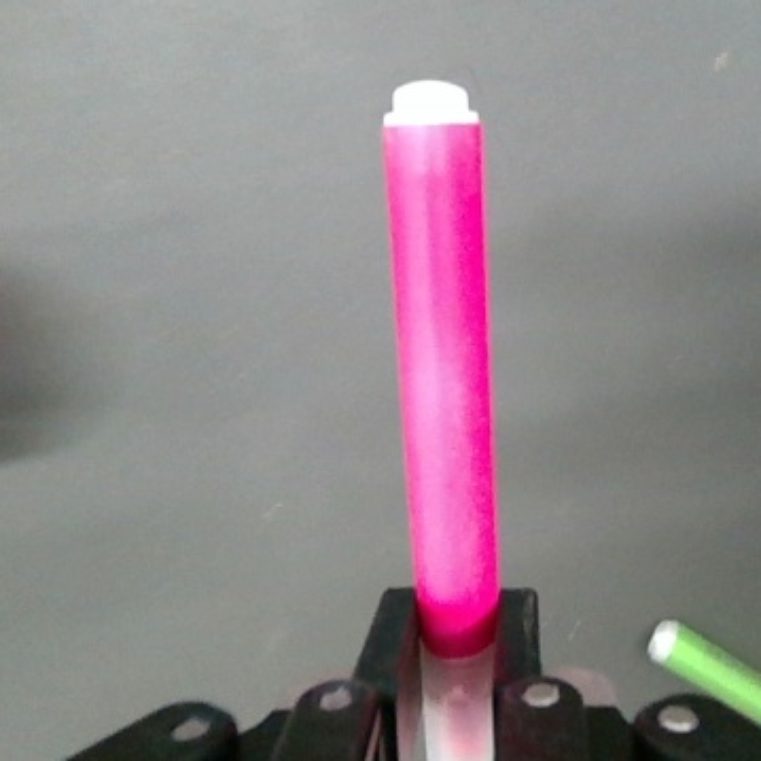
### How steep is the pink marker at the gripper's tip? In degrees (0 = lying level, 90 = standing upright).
2°.

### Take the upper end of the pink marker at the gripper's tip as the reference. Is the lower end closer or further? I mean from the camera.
Further.

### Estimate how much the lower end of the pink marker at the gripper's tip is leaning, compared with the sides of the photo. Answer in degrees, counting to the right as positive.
3

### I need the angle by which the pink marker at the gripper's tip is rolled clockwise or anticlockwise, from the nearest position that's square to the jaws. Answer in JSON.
{"direction": "anticlockwise", "degrees": 1}

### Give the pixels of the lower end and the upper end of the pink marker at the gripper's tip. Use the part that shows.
(461,656) and (429,81)

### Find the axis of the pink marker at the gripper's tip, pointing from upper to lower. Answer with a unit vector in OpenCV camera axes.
(0.08, 0.96, 0.28)

